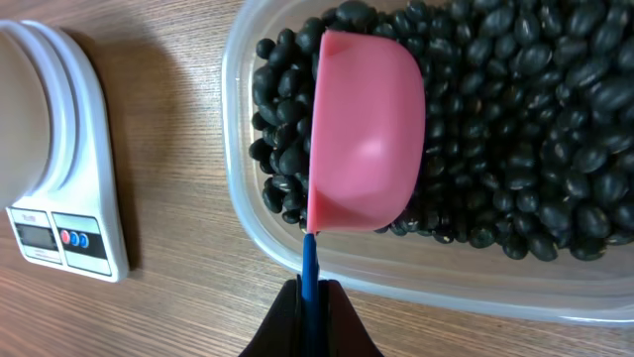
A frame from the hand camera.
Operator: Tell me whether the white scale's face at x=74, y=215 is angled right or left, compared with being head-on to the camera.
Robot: Left
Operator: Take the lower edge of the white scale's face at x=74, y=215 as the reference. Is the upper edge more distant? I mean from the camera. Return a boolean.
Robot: False
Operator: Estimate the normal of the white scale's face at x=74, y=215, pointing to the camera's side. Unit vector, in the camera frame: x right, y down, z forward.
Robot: [-0.39, 0.25, -0.89]
